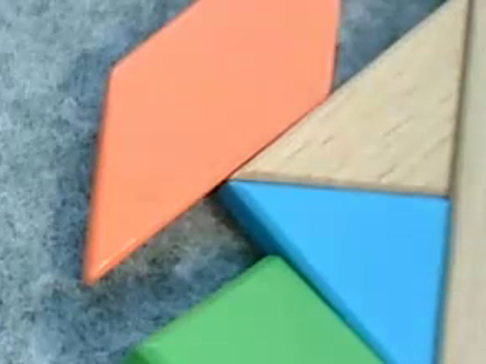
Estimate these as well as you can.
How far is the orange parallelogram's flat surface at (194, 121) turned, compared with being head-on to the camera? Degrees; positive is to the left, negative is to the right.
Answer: -16
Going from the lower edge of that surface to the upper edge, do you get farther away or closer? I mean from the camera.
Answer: Farther away
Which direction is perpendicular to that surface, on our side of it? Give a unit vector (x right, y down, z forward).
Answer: [0.32, -0.31, -0.89]
